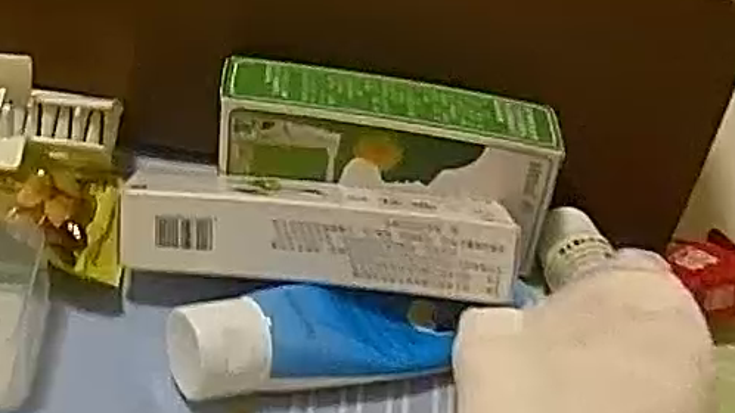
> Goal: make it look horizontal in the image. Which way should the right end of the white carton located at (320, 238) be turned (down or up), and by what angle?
Turn it up by 6 deg
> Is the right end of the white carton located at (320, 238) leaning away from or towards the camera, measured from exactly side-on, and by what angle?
Away by 2 deg
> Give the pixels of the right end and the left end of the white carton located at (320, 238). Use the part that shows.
(521, 263) and (117, 222)
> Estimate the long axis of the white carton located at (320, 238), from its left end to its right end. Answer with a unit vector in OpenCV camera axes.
x=0.99, y=0.09, z=0.07
